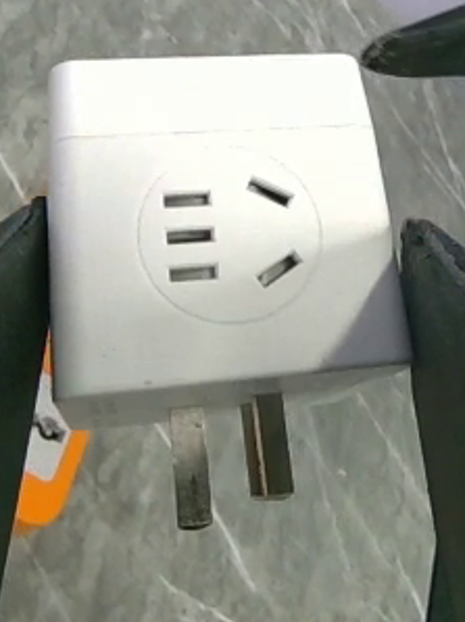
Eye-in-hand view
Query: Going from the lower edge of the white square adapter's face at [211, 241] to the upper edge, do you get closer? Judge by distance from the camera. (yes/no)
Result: No.
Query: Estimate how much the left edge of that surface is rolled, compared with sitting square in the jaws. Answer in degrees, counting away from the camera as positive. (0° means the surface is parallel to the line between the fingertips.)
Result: -13
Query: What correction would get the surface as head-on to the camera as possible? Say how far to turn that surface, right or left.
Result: Turn it 9° left.
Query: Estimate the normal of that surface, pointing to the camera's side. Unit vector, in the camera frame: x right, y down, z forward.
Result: (0.18, -0.21, -0.96)
